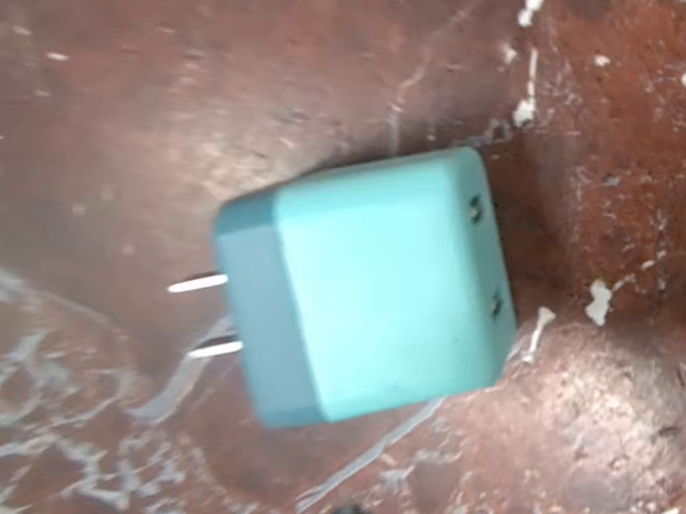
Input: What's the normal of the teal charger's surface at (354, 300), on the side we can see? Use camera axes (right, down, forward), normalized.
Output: (-0.36, 0.27, -0.89)
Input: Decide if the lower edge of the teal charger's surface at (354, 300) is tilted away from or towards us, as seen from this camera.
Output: away from us
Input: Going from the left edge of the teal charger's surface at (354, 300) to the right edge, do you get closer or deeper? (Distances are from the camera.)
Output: closer
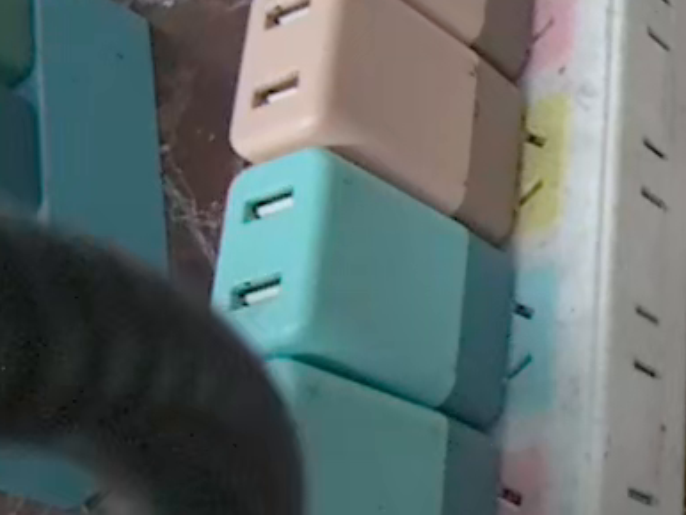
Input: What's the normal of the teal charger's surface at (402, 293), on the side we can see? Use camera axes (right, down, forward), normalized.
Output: (0.65, -0.26, -0.71)
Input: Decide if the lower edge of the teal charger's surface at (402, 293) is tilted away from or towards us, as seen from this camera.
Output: towards us
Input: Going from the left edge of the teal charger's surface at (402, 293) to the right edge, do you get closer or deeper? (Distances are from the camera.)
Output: deeper
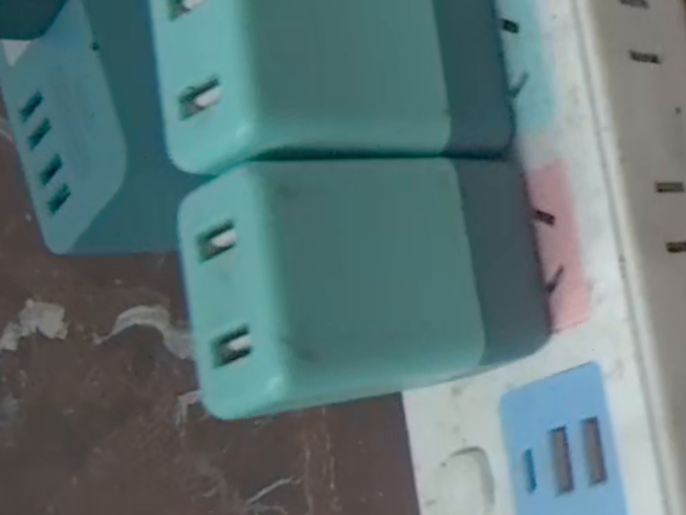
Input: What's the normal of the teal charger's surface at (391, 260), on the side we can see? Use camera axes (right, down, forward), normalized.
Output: (0.40, -0.25, -0.88)
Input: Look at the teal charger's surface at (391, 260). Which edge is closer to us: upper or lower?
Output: the lower edge
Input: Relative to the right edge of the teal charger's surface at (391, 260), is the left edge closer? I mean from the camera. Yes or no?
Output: yes
